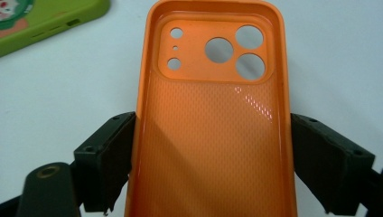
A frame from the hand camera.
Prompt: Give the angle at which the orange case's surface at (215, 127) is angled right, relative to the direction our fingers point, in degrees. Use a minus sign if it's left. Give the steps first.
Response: Normal (right, down, forward): (0.00, -0.24, -0.97)
Fingers: (-0.01, -0.31, 0.95)
Result: -1

